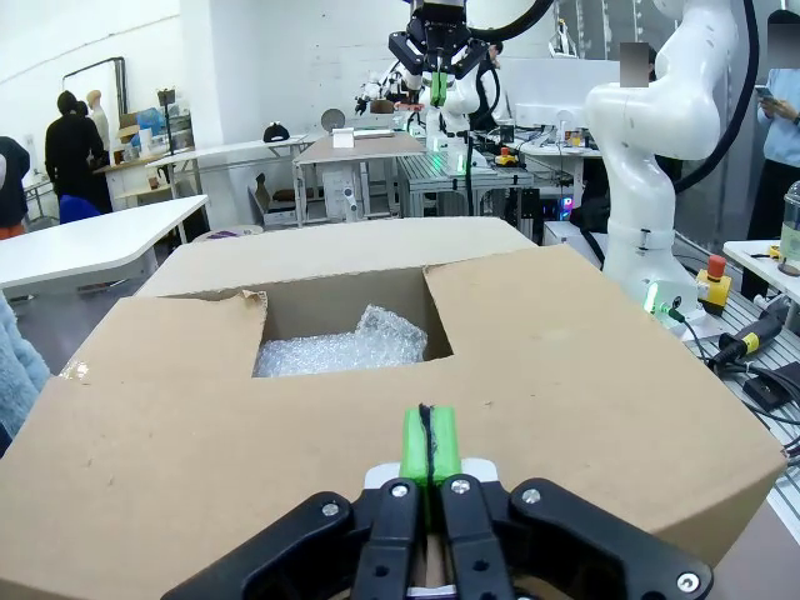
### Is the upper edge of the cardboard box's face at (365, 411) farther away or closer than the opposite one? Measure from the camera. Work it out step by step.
Normal (right, down, forward): [-0.06, -0.90, -0.42]
Result: Farther away.

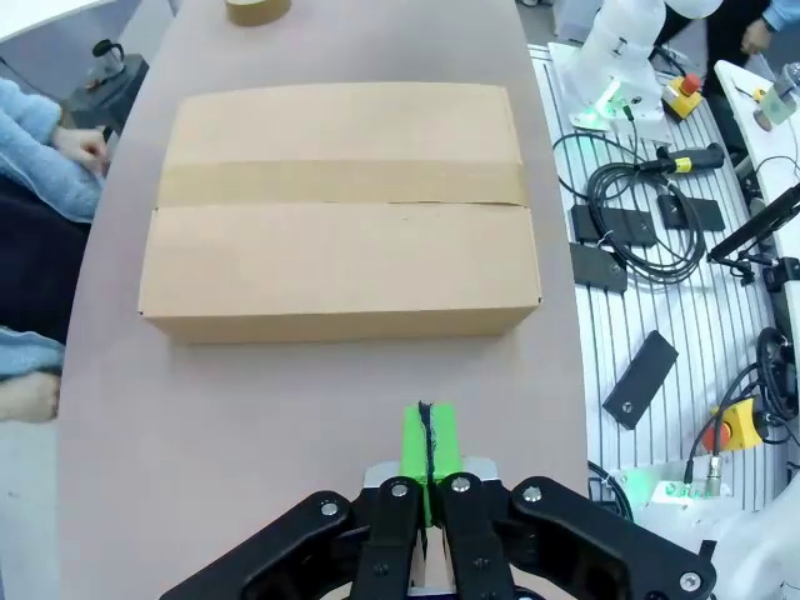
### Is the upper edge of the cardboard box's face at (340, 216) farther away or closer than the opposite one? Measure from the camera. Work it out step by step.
Normal (right, down, forward): [0.05, -0.32, -0.95]
Result: Farther away.

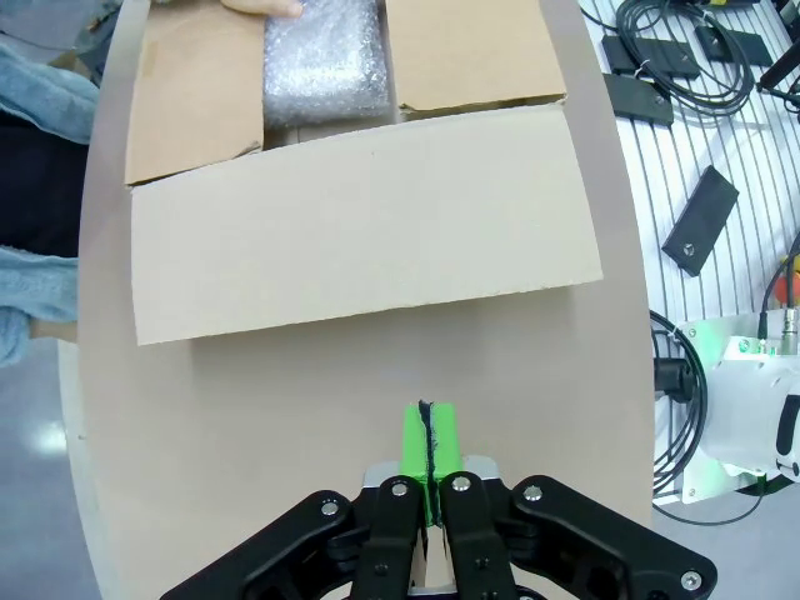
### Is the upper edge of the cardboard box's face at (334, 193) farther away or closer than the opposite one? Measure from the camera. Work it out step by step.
Normal (right, down, forward): [-0.11, -0.13, -0.99]
Result: Farther away.

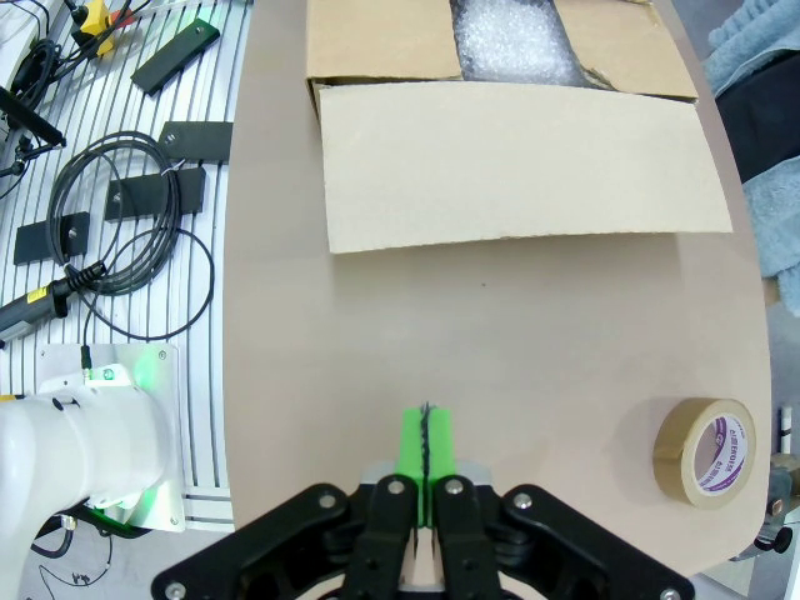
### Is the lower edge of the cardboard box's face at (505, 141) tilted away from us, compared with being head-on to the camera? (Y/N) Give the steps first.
Normal (right, down, forward): [0.05, -0.15, -0.99]
Result: N

